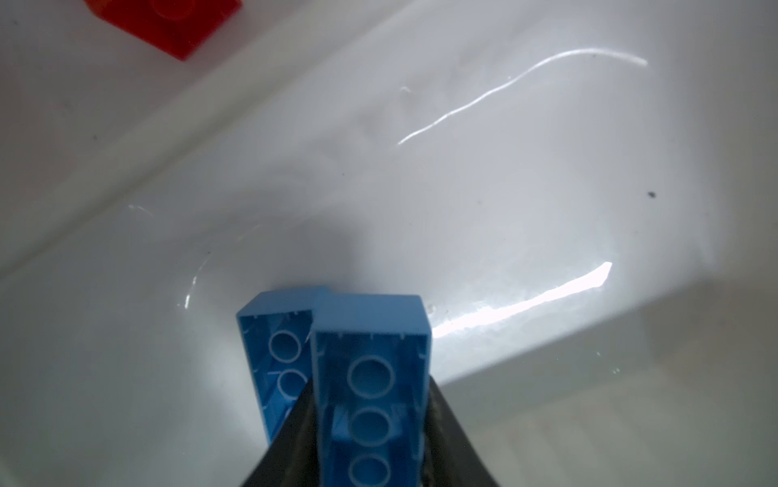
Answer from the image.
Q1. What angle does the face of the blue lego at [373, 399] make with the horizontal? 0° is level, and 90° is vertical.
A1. 8°.

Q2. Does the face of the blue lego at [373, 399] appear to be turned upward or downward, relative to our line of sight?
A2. Down.

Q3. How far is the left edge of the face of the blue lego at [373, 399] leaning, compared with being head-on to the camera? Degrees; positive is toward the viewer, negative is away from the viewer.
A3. 1

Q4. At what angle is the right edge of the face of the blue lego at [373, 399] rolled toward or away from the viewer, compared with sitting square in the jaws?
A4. 0°.

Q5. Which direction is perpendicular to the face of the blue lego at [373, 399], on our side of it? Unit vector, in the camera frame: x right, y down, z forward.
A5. x=0.07, y=0.20, z=-0.98

